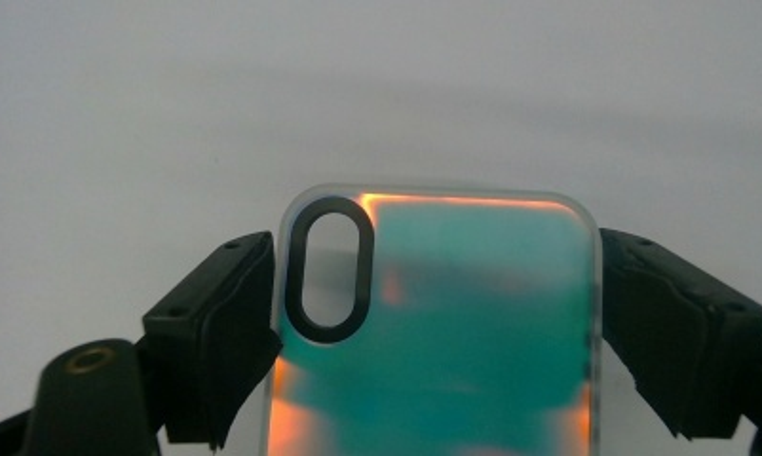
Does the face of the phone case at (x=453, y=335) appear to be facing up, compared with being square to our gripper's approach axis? Yes.
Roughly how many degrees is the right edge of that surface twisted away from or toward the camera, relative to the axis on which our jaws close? 1° toward.
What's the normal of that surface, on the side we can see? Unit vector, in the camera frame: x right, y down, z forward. [-0.05, -0.04, -1.00]
